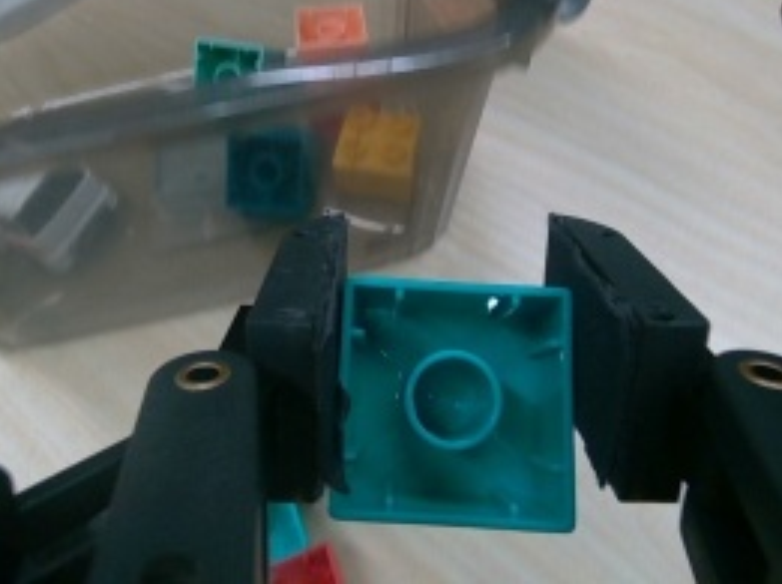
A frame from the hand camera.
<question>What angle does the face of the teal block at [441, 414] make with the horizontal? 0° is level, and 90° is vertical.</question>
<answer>15°</answer>
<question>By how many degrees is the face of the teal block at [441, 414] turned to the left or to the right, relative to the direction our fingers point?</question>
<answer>left by 2°</answer>
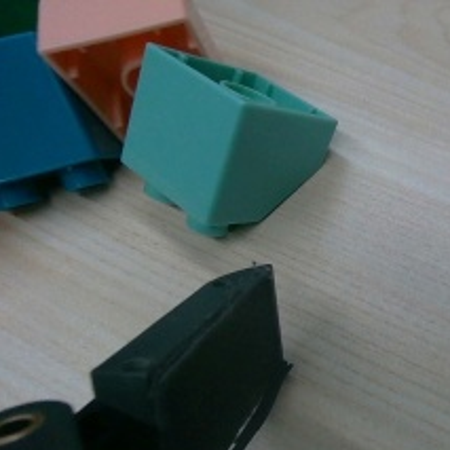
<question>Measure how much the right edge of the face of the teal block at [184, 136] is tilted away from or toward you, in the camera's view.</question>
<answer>toward by 53°</answer>
